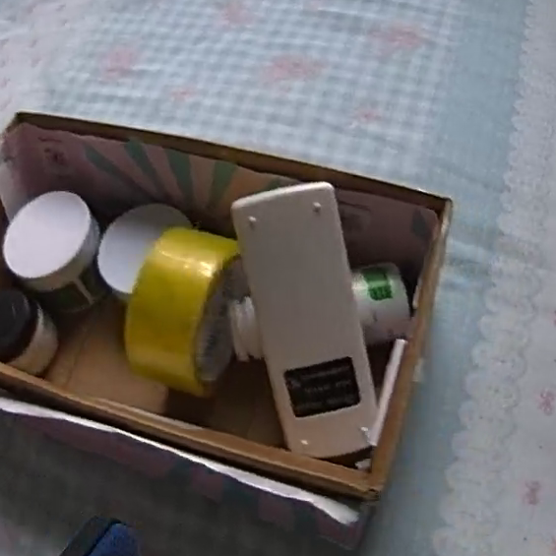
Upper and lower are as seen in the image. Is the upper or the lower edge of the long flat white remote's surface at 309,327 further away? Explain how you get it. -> Normal (right, down, forward): [-0.05, 0.12, -0.99]
Result: lower
